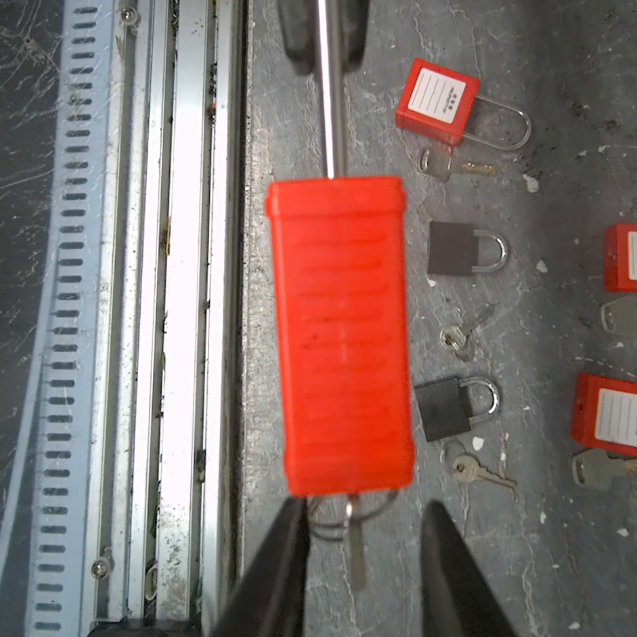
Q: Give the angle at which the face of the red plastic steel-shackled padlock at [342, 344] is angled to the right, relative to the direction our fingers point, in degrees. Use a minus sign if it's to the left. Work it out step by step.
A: Normal (right, down, forward): (-0.03, 0.24, -0.97)
Fingers: (0.07, -0.55, 0.83)
Result: 3
